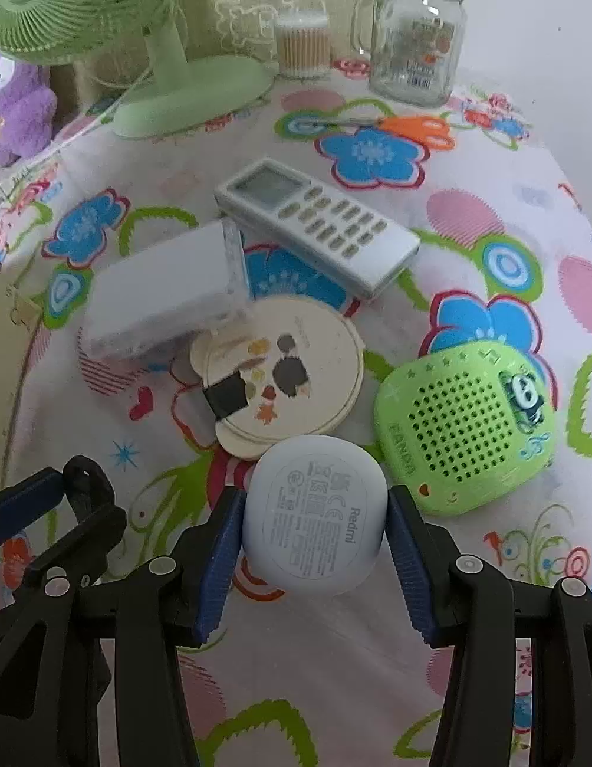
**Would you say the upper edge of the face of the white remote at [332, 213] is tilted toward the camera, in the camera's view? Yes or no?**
No.

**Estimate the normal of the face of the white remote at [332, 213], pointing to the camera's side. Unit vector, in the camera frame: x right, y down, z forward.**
[-0.10, -0.32, -0.94]

